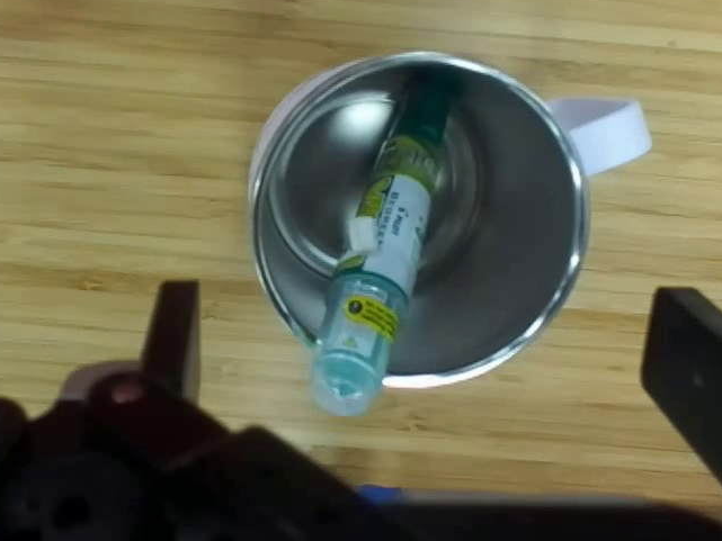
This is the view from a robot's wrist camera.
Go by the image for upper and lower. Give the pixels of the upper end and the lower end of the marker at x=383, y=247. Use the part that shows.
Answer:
x=431, y=81 and x=335, y=413
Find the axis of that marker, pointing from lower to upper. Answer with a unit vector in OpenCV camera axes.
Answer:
x=0.21, y=-0.69, z=0.69
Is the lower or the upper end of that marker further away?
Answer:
The upper end
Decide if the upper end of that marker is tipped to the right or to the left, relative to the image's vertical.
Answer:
To the right
